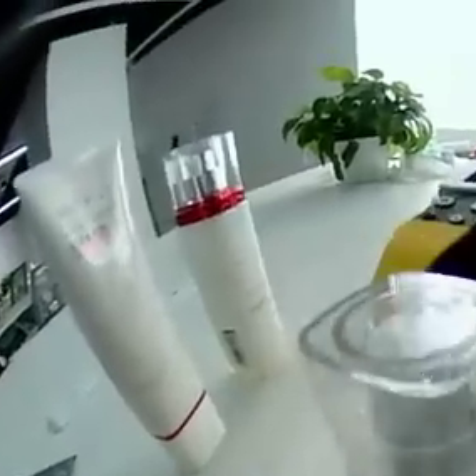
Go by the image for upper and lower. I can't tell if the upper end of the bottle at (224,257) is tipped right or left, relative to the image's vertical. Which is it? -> Left
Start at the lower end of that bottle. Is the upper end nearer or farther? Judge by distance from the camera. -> Nearer
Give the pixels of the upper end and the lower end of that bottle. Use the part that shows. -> (196,140) and (266,373)
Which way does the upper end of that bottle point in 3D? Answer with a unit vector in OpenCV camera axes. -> (-0.31, -0.94, -0.14)
